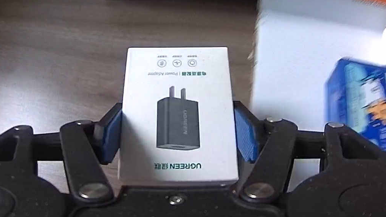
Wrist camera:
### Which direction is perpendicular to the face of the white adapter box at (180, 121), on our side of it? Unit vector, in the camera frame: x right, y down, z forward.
x=0.03, y=-0.38, z=-0.92

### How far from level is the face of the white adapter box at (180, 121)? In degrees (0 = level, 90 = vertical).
4°

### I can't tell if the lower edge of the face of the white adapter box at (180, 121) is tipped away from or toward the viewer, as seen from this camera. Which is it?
toward the viewer

